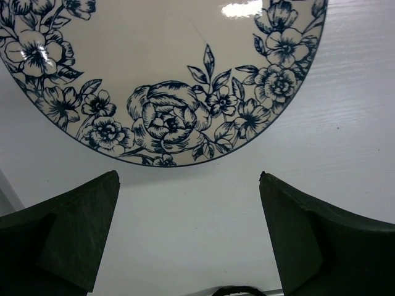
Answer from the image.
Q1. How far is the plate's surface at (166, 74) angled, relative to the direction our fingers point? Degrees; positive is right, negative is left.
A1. 4

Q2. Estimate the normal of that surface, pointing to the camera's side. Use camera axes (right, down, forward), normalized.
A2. (0.06, 0.41, -0.91)

